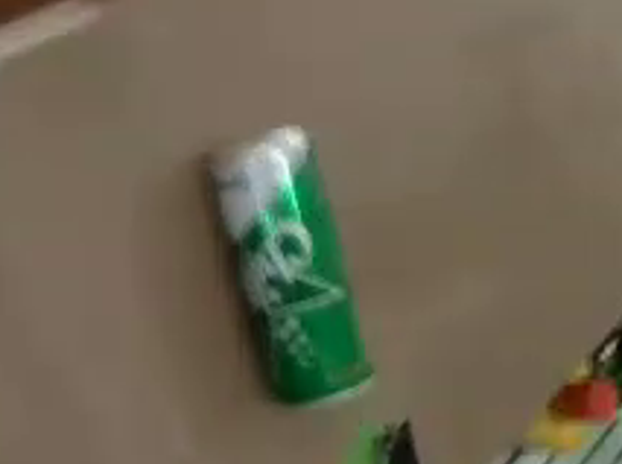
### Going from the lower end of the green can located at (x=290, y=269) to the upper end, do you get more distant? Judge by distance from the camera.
No.

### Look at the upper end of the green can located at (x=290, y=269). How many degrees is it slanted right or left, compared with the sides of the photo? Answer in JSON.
{"direction": "left", "degrees": 13}

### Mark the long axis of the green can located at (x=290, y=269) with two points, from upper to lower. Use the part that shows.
(x=260, y=133) and (x=324, y=404)

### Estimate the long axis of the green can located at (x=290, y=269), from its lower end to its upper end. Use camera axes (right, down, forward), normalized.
[-0.22, -0.97, -0.12]

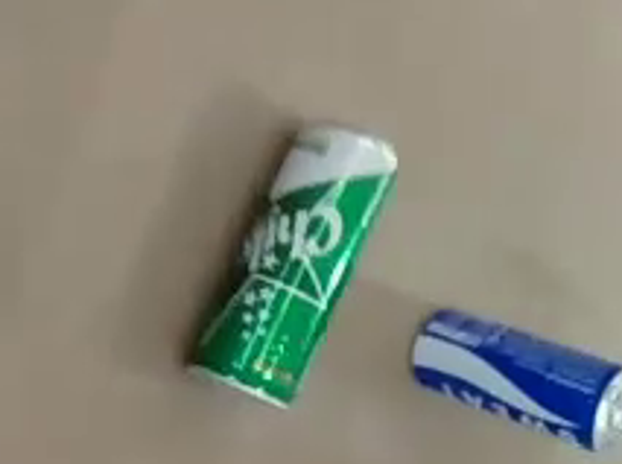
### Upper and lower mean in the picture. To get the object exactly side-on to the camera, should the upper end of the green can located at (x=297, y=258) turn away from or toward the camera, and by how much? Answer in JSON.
{"turn": "toward", "degrees": 8}

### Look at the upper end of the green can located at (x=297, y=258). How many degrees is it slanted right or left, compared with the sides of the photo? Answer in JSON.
{"direction": "right", "degrees": 25}

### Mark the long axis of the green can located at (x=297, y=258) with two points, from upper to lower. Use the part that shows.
(x=359, y=128) and (x=237, y=390)

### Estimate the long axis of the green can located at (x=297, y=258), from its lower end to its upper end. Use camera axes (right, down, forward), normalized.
[0.41, -0.90, 0.16]

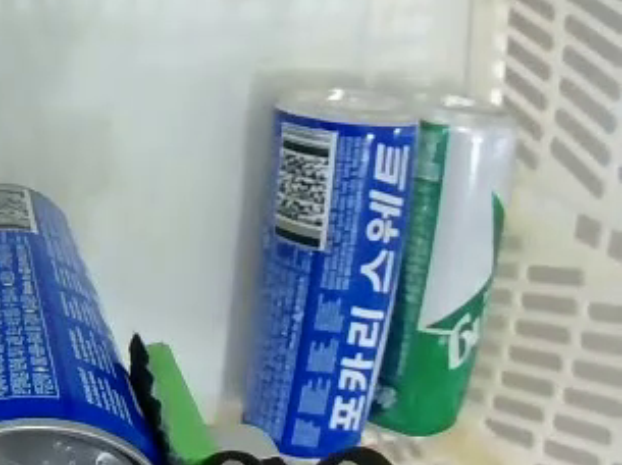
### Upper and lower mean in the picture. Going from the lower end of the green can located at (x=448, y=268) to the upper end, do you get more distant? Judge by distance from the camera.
No.

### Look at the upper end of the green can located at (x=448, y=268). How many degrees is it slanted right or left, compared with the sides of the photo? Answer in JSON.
{"direction": "right", "degrees": 10}

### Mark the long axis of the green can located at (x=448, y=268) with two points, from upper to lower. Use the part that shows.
(x=471, y=98) and (x=409, y=434)

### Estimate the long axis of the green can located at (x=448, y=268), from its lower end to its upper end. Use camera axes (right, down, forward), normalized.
[0.11, -0.95, -0.29]

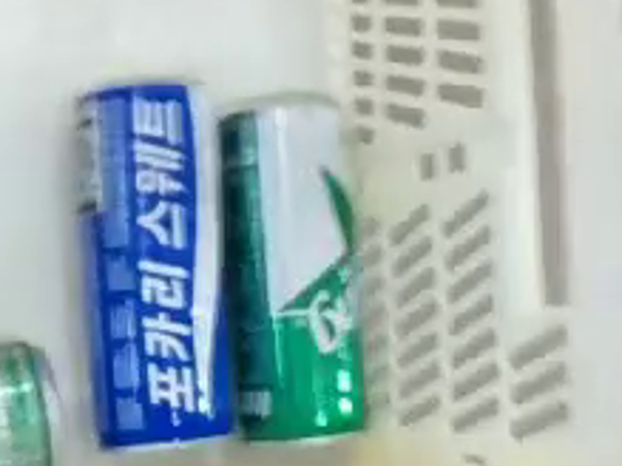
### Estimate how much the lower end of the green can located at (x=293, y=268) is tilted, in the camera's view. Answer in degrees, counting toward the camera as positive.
2

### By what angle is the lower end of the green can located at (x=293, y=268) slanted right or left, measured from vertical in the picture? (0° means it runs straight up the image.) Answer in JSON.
{"direction": "right", "degrees": 4}

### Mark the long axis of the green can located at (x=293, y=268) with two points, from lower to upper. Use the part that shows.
(x=305, y=440) and (x=283, y=96)

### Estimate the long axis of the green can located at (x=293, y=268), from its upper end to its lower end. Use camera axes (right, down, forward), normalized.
[0.06, 1.00, -0.07]

